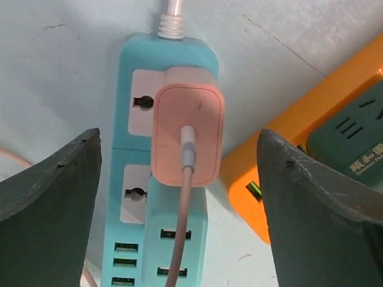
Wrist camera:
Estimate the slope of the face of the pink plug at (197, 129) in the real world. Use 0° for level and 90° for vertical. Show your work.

Normal (right, down, forward): (0.01, 0.30, -0.95)
Up: (0.08, 0.36, -0.93)
Result: 6°.

